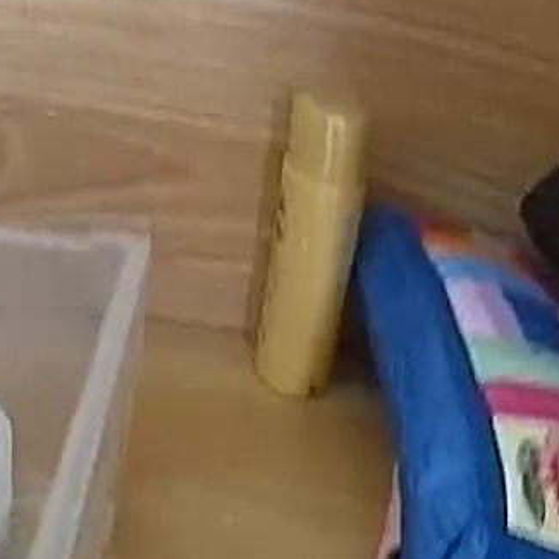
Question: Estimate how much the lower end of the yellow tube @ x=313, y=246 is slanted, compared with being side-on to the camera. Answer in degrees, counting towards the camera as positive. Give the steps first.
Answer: Ends: lower x=285, y=394; upper x=334, y=98
Axis, upper to lower (right, down, forward): x=-0.18, y=0.90, z=0.39
Result: -21

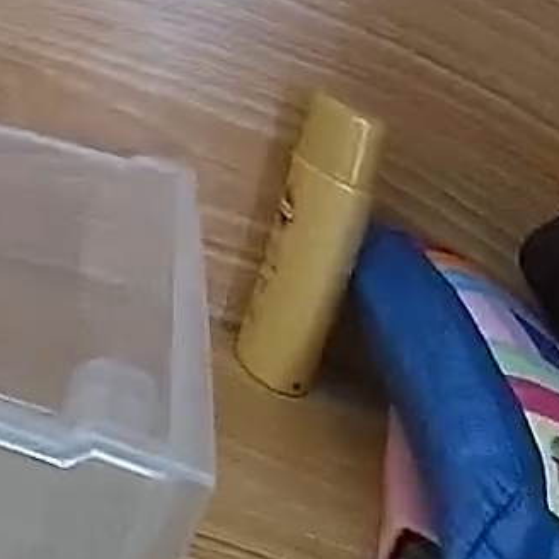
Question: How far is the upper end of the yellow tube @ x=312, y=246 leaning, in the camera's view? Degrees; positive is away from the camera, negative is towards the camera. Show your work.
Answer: Ends: upper x=348, y=102; lower x=269, y=391
Axis, lower to upper (right, down, forward): x=0.31, y=-0.91, z=-0.27
Result: -14

